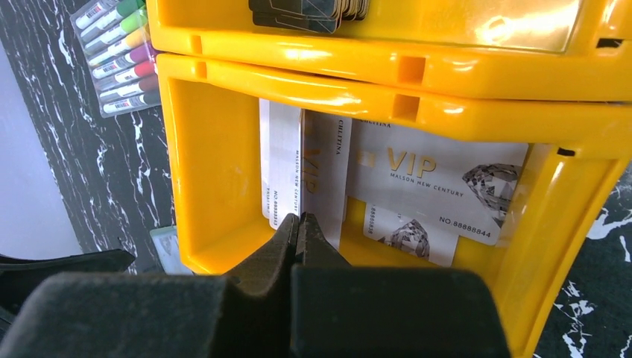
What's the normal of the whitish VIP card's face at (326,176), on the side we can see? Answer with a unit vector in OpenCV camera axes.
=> (-0.50, 0.27, -0.82)
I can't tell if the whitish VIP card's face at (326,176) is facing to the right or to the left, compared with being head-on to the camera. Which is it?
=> left
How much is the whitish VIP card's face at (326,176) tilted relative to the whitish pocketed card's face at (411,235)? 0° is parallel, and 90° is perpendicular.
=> 8°
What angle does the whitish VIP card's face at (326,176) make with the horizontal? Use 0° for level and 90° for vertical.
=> 7°
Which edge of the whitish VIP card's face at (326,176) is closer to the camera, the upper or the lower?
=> upper
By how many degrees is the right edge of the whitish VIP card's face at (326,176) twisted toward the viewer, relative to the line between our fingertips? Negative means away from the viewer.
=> 30
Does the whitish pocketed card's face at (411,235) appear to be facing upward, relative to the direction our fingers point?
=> yes
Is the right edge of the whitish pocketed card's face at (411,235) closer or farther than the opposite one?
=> closer
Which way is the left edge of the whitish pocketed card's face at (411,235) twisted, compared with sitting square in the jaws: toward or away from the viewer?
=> away
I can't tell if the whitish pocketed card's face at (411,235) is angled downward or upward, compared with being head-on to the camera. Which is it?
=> down
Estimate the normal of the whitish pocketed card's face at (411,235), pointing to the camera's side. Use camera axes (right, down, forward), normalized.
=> (-0.57, 0.35, -0.74)
